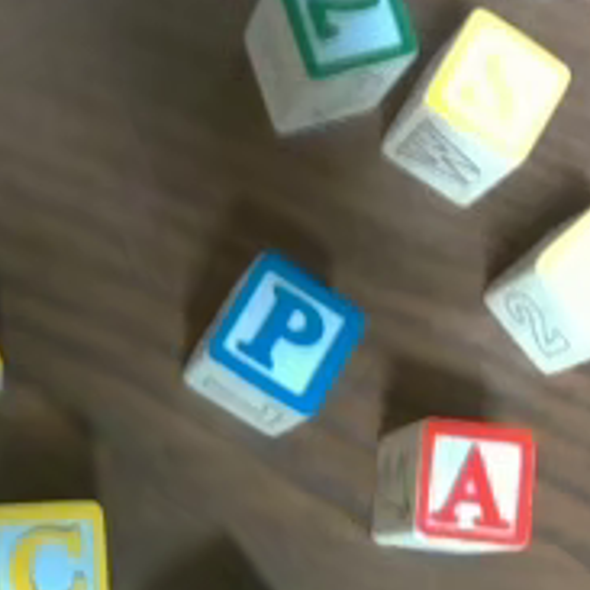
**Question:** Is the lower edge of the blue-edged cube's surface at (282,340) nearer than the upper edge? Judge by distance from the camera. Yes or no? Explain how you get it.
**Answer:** Normal (right, down, forward): (0.29, -0.27, -0.92)
Result: Yes

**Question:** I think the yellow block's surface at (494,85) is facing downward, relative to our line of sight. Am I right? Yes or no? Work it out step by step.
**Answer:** Normal (right, down, forward): (0.29, -0.24, -0.93)
Result: No

